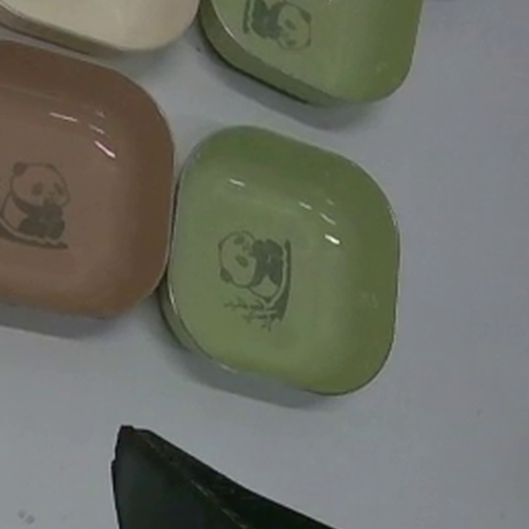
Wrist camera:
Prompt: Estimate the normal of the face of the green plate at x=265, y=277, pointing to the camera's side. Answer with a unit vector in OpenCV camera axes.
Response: (0.58, -0.26, -0.77)

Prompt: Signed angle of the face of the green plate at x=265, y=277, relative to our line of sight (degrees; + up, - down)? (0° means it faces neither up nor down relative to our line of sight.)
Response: 17

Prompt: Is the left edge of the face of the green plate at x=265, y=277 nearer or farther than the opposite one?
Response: nearer

